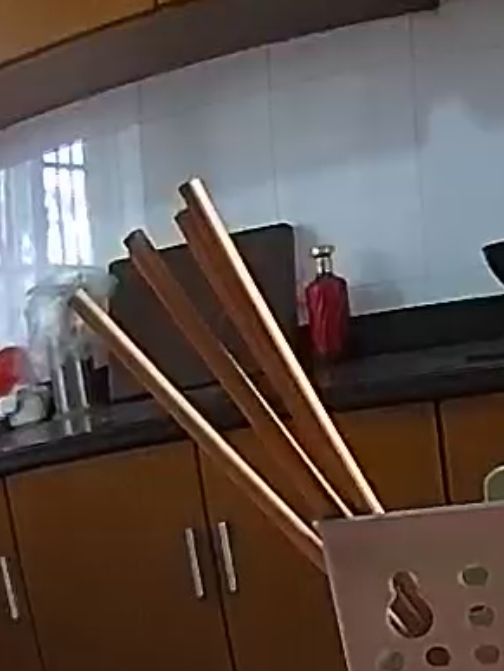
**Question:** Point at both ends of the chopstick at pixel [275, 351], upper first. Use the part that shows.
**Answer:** [177, 187] and [377, 515]

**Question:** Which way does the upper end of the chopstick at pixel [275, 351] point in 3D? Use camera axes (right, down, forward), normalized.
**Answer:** (-0.53, -0.83, -0.14)

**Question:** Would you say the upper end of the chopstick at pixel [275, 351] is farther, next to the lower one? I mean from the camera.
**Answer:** no

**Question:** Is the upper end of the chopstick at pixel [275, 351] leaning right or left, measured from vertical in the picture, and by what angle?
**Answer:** 31° left

